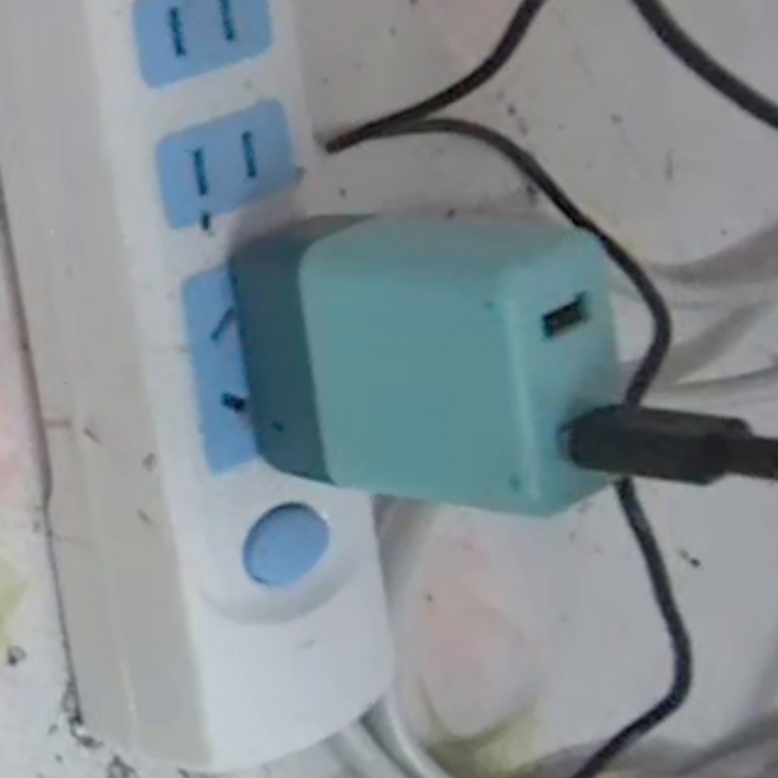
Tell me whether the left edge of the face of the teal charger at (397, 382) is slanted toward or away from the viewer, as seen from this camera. Away
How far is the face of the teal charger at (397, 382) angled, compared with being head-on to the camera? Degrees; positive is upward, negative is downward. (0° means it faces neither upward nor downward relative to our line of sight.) -22
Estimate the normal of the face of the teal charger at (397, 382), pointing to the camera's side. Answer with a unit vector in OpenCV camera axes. x=-0.52, y=0.32, z=-0.79
